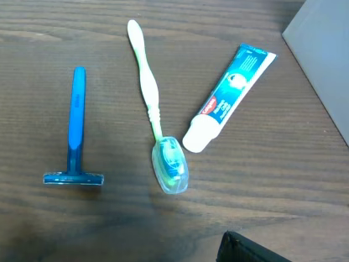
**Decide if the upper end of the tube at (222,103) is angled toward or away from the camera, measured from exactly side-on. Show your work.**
Ends: upper (261,48); lower (189,150)
Axis, lower to upper (right, down, forward): (0.46, -0.63, 0.63)
Result: Away.

